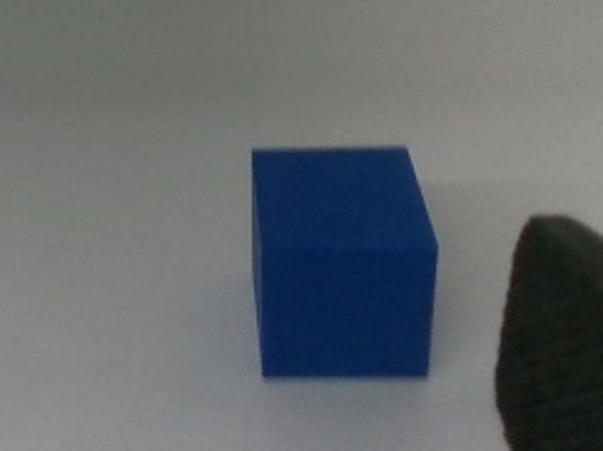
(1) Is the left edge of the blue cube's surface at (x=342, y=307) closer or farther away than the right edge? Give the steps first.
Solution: Normal (right, down, forward): (0.11, 0.69, -0.71)
Result: closer
